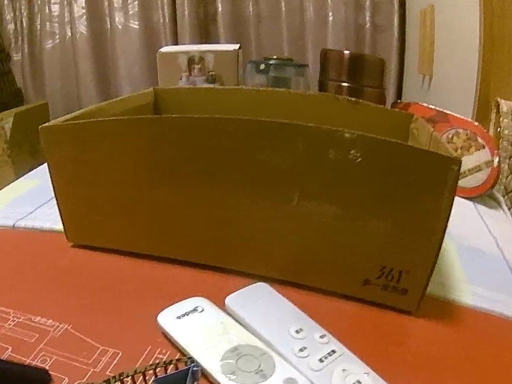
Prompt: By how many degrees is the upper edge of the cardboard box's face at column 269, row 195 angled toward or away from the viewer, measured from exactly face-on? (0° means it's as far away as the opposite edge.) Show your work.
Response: Normal (right, down, forward): x=-0.26, y=0.38, z=-0.89
Result: Toward the viewer by 23°

